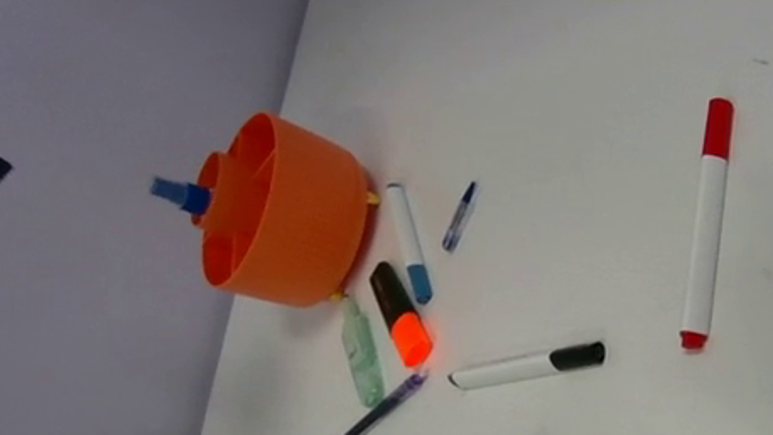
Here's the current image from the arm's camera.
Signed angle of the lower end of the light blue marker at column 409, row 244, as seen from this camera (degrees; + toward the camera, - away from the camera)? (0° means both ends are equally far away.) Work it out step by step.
Ends: lower column 425, row 303; upper column 393, row 182
Axis, upper to lower (right, down, forward): (0.15, 0.66, -0.74)
Result: 45

